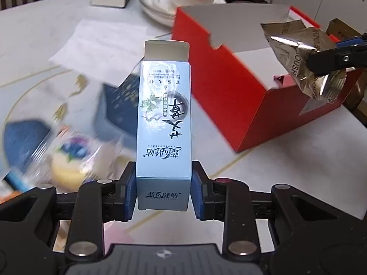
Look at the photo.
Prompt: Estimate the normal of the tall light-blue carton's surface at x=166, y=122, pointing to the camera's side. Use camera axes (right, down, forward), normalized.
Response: [0.07, -0.22, -0.97]

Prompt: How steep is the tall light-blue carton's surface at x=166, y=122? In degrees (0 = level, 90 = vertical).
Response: 27 degrees.

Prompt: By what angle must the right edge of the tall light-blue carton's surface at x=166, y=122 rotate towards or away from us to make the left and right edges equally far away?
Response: Turn it towards us by 1 degree.

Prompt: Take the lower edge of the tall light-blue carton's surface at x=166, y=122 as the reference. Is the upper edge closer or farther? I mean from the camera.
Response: Farther.

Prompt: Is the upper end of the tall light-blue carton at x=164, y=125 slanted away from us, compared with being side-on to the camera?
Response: Yes.

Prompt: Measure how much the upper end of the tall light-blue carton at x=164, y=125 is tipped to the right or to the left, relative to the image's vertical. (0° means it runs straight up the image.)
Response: Right by 2 degrees.

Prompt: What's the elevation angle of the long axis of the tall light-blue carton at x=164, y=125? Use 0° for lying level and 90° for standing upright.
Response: 28 degrees.

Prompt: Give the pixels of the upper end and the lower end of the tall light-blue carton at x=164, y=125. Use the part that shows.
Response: x=167, y=39 and x=160, y=211

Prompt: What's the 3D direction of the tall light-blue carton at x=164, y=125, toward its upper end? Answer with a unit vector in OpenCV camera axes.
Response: [0.02, -0.98, 0.20]

